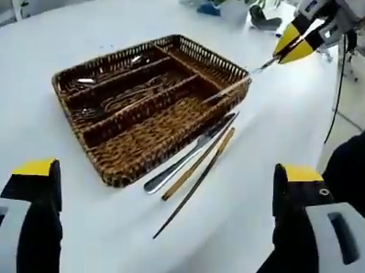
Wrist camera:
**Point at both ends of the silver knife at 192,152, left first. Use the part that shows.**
146,192 and 234,109

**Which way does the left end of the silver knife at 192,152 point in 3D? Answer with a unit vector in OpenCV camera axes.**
(-0.65, 0.56, -0.51)

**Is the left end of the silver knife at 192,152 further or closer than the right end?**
Closer

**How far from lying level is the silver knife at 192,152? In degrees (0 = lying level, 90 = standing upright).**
0 deg

